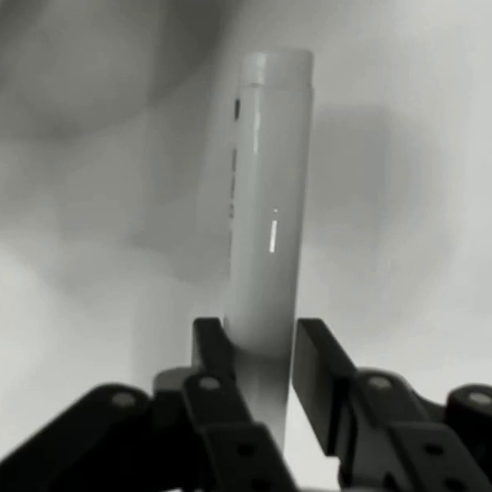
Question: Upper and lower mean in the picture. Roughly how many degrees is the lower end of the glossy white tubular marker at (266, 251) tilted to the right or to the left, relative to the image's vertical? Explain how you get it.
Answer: Ends: lower (254, 442); upper (278, 49)
Result: to the left by 4°

